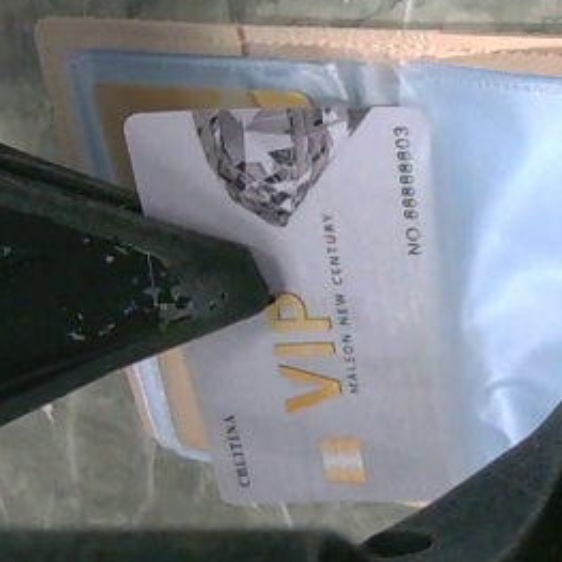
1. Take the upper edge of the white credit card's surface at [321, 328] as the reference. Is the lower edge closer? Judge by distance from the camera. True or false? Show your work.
Normal (right, down, forward): (-0.46, 0.39, -0.80)
Result: False.
